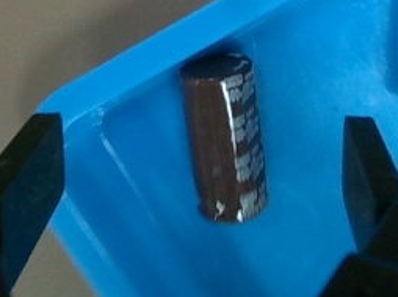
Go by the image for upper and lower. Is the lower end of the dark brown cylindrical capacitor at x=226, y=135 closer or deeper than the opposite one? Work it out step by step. Ends: lower x=235, y=222; upper x=217, y=54
Axis, upper to lower (right, down, forward): (0.11, 0.85, 0.51)
Result: deeper
